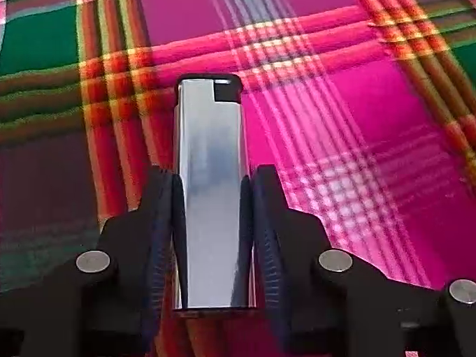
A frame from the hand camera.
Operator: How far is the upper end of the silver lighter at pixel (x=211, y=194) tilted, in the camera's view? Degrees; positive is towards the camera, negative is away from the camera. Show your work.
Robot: Ends: upper (x=209, y=73); lower (x=213, y=313)
Axis, lower to upper (right, down, forward): [-0.05, -0.90, 0.44]
Result: -26
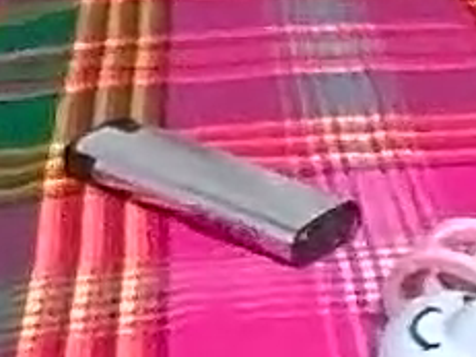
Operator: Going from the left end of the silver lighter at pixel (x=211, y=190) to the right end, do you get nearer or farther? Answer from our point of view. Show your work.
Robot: Ends: right (x=351, y=245); left (x=71, y=139)
Axis, left to right (right, down, forward): [0.74, 0.29, -0.61]
Result: nearer
